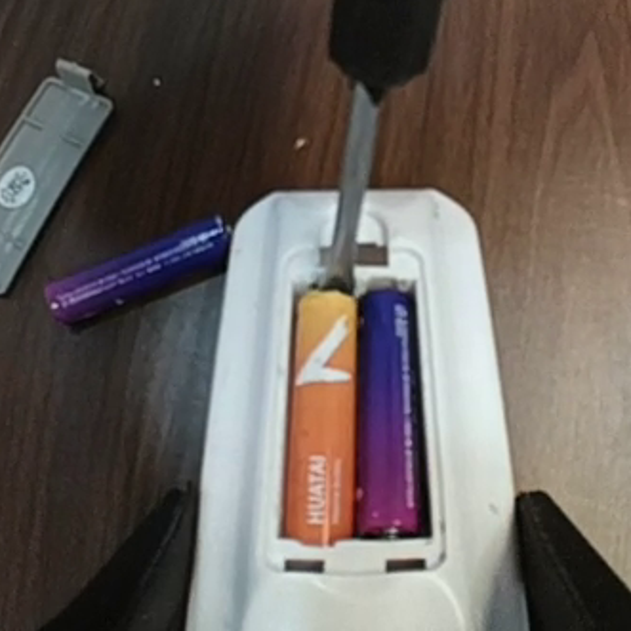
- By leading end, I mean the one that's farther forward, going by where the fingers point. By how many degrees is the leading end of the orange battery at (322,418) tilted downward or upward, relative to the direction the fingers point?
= 25° up
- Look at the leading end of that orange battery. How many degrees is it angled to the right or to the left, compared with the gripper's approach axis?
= 1° right
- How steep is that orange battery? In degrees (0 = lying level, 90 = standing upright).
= 17°
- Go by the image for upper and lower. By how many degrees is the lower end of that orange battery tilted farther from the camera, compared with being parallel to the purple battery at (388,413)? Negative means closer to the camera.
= 2
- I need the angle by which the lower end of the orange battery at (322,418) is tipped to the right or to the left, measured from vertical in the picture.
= 2° left
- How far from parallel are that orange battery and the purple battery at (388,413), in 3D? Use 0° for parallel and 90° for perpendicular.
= 3°
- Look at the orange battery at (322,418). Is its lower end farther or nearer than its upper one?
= Nearer
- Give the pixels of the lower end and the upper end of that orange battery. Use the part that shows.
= (317,544) and (328,292)
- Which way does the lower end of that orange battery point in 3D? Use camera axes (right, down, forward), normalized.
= (-0.05, 0.87, -0.49)
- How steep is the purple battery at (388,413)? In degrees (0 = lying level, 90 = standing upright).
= 19°
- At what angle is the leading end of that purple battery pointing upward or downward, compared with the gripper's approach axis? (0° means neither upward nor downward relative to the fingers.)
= 23° up
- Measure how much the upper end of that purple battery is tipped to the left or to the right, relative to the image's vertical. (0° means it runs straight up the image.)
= 2° left
